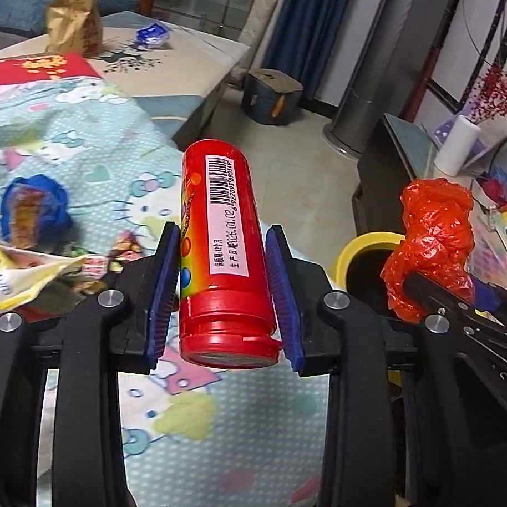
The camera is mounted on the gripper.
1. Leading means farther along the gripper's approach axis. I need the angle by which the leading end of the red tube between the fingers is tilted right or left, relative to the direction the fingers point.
Left by 3 deg
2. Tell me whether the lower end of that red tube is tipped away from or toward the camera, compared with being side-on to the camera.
Toward the camera
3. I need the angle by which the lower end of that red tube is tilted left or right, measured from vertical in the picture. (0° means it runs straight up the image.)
Right by 3 deg
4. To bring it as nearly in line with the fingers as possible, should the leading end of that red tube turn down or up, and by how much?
Turn it down by 23 deg
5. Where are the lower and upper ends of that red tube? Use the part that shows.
(x=228, y=370) and (x=215, y=139)
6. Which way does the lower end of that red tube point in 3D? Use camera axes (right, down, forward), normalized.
x=0.11, y=0.83, z=-0.55
